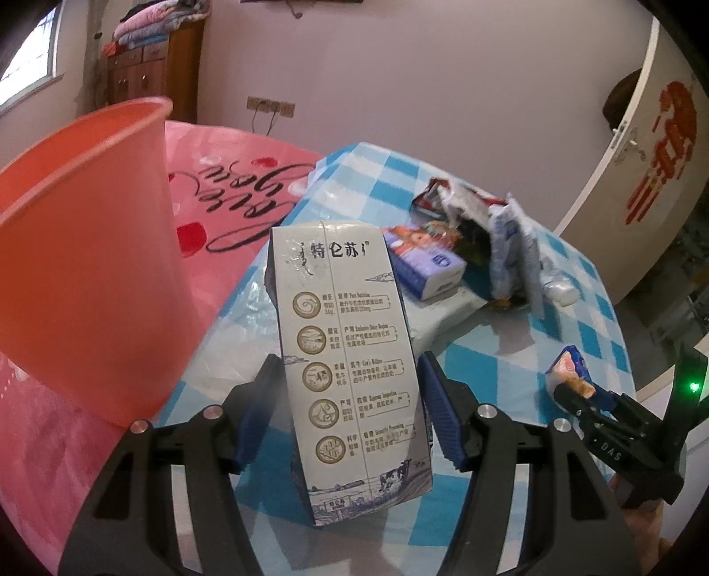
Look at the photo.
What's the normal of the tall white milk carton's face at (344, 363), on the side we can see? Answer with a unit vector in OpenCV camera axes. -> [0.26, -0.38, -0.89]
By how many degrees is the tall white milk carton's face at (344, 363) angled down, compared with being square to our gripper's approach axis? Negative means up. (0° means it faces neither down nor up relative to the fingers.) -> -38
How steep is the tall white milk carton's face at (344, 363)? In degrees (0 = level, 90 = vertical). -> 15 deg
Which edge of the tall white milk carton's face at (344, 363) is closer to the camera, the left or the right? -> left
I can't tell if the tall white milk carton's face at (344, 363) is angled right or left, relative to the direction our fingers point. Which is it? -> right
